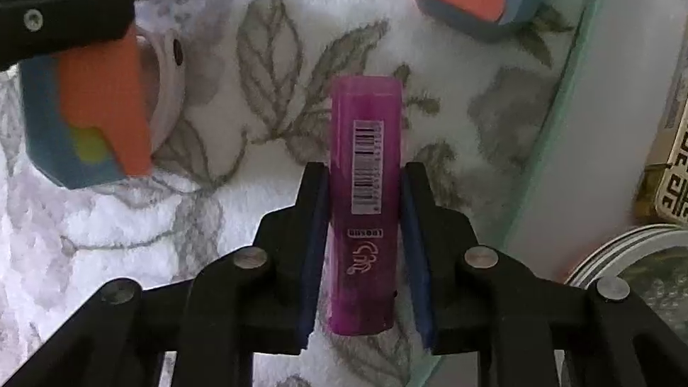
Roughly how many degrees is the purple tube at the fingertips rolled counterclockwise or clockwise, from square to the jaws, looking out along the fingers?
clockwise by 3°

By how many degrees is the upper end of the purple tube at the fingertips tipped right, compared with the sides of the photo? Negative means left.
3

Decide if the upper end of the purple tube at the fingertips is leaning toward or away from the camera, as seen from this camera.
toward the camera

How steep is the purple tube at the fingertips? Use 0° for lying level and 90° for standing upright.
9°

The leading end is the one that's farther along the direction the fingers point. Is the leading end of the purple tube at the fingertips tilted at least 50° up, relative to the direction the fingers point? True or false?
true

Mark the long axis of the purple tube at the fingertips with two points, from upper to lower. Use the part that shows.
x=372, y=76 and x=358, y=336

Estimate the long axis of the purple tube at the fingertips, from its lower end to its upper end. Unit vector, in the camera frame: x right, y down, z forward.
x=0.05, y=-0.98, z=-0.20

